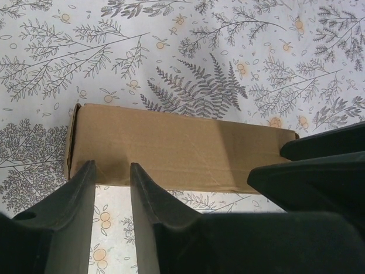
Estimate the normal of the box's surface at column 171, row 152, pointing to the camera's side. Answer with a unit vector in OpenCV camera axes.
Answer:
(0.49, -0.16, -0.86)
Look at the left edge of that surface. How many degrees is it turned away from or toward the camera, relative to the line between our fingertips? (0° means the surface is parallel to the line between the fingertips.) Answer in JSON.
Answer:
{"direction": "toward", "degrees": 15}
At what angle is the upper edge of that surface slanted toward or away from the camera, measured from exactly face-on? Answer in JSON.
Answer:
{"direction": "away", "degrees": 7}
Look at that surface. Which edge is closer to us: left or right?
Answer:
The left edge.
